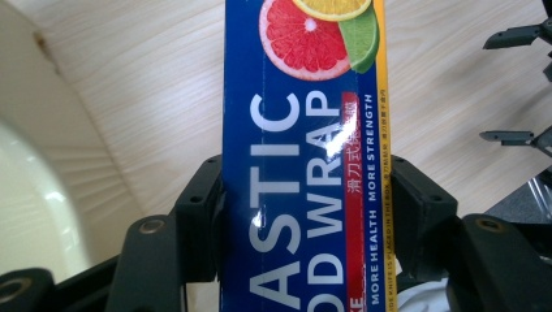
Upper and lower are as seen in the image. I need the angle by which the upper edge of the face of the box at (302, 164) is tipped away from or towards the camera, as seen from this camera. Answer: 5 deg away
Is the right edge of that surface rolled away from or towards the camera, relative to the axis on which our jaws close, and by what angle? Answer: 1 deg away
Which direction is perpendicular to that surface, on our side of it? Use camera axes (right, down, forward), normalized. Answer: [0.02, -0.12, -0.99]
